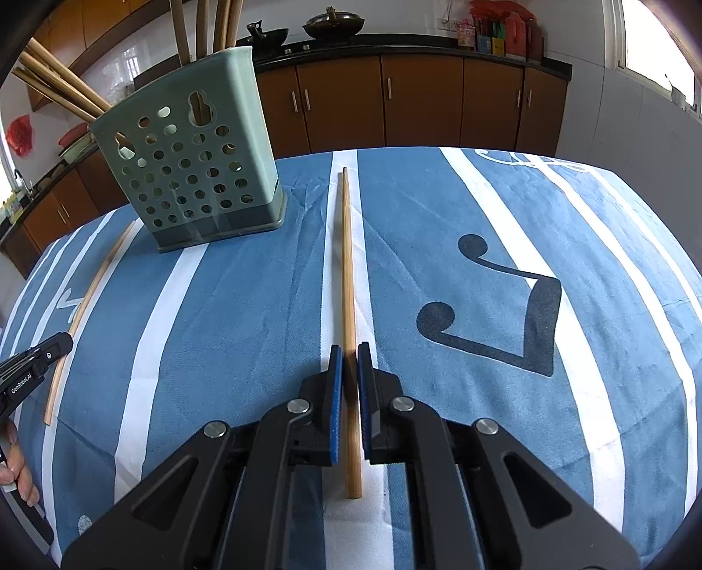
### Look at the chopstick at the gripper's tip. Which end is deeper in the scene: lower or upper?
upper

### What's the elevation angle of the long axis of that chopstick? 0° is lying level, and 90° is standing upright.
1 degree

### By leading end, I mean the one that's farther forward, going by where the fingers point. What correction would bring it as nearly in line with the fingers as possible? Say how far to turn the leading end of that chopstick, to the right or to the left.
turn it 2 degrees right

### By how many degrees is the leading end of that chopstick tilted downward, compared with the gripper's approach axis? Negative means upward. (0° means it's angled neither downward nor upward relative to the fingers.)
-33

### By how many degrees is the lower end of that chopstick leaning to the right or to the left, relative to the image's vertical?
2 degrees right

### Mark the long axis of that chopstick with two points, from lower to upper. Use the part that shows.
(354, 498) and (345, 167)

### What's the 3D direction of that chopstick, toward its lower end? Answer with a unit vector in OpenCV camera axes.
x=0.03, y=0.75, z=-0.66

